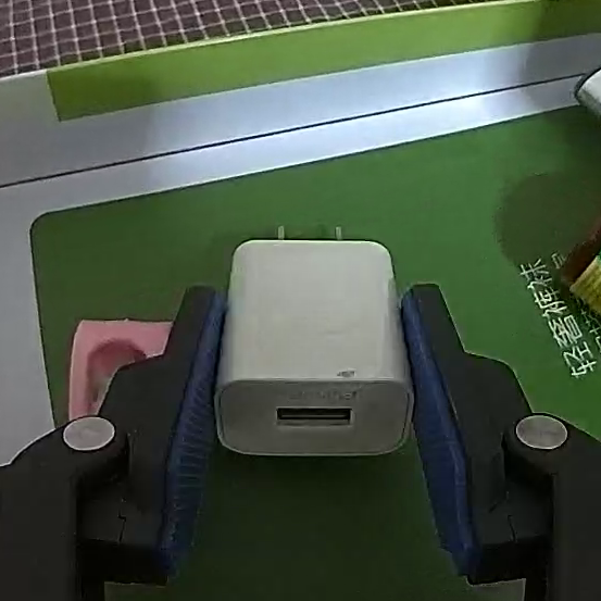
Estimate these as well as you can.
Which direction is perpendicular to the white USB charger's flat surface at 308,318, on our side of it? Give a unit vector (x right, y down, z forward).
x=-0.01, y=-0.63, z=-0.78

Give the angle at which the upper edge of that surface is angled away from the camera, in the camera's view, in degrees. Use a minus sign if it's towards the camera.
38

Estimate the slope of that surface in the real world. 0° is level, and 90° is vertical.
14°.

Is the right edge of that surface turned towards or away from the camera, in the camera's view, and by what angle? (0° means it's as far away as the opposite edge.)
0°.

